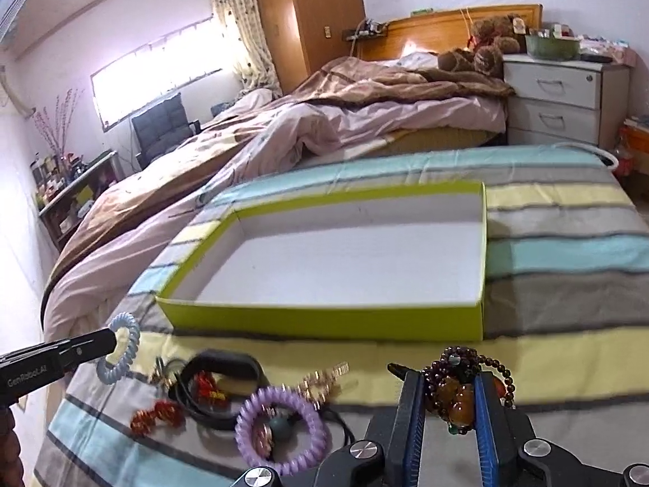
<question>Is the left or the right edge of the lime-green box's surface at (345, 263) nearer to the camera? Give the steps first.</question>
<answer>Normal (right, down, forward): (-0.31, -0.81, -0.50)
Result: The right edge</answer>
